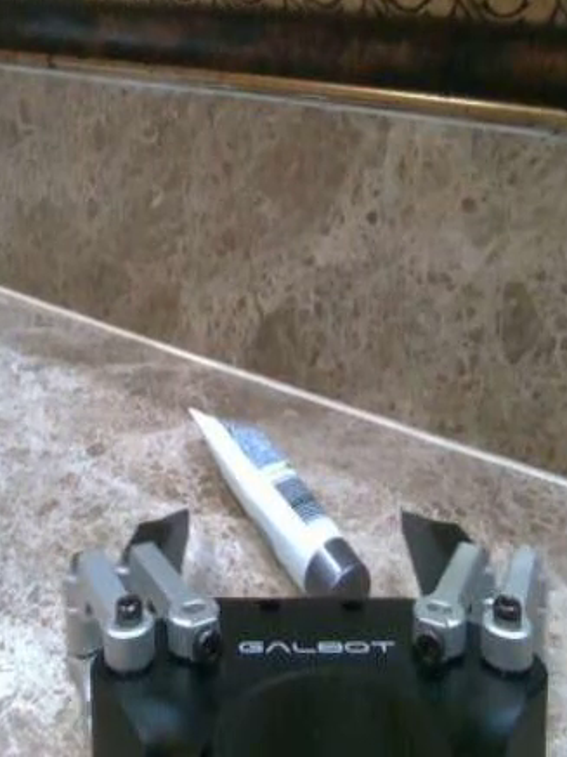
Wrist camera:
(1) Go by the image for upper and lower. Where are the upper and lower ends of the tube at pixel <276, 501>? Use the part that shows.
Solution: <197, 399> and <358, 608>
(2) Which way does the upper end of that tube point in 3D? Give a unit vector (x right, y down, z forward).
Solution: x=-0.53, y=-0.38, z=0.76
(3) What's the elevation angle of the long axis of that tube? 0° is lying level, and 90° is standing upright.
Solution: 33°
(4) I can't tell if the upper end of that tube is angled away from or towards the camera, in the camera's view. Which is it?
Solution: away
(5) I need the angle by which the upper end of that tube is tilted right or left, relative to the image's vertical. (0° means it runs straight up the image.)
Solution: 38° left
